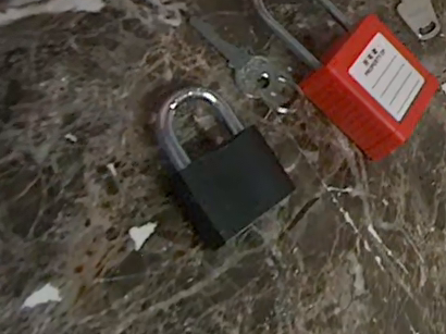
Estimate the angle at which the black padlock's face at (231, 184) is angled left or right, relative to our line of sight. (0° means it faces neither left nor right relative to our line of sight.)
31 degrees right
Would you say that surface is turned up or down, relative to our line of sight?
up
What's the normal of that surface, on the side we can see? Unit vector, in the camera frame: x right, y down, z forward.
[0.48, -0.31, -0.82]
